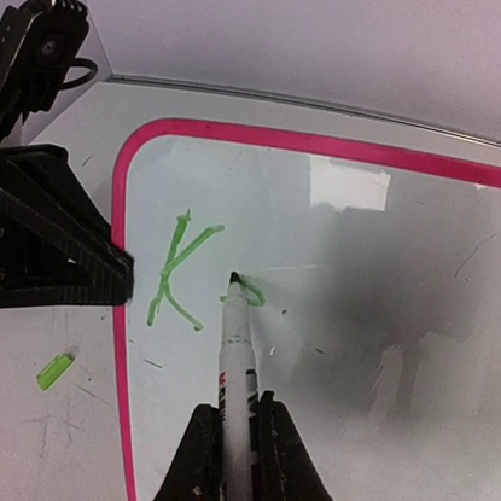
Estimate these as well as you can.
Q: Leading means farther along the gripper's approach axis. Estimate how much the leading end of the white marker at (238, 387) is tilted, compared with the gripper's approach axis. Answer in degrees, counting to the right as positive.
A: -1
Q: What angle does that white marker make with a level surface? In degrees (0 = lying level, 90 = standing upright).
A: 28°
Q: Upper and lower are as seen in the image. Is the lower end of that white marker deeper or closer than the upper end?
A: closer
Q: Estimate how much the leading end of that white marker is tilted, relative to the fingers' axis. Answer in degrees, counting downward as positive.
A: 7
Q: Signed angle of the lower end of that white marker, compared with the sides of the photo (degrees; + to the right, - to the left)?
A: 1
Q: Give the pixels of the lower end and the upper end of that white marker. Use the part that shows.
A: (241, 500) and (236, 273)
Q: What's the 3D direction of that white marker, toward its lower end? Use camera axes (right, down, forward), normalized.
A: [0.04, 0.42, -0.91]
